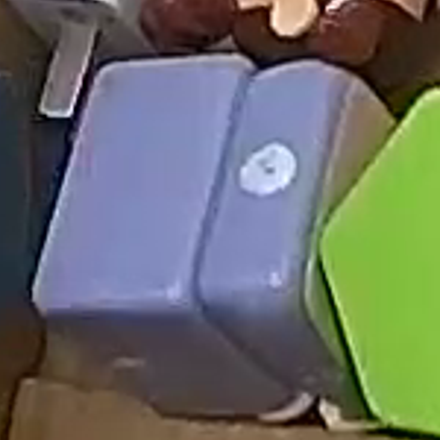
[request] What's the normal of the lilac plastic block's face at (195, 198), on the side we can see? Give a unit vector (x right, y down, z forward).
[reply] (-0.44, -0.46, -0.77)
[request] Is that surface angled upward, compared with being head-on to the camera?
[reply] Yes.
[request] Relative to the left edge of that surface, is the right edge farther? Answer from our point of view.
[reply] No.
